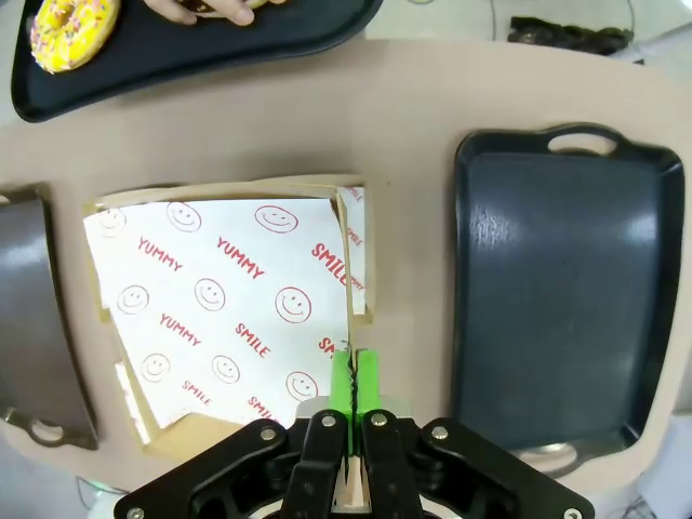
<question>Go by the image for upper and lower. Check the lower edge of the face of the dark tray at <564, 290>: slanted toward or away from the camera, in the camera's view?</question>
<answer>Away from the camera.</answer>
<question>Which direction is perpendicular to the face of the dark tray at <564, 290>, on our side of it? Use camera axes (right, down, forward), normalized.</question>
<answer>[-0.07, 0.19, -0.98]</answer>
